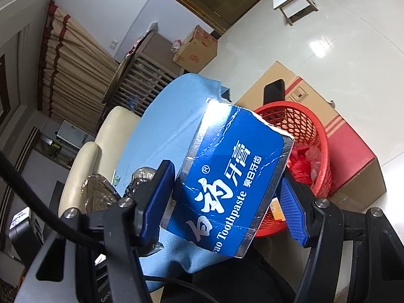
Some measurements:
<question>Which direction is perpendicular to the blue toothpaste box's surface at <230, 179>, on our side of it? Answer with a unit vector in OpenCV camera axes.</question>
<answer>[-0.18, 0.02, -0.98]</answer>
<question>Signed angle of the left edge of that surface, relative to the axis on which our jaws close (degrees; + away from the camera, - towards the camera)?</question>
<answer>5</answer>
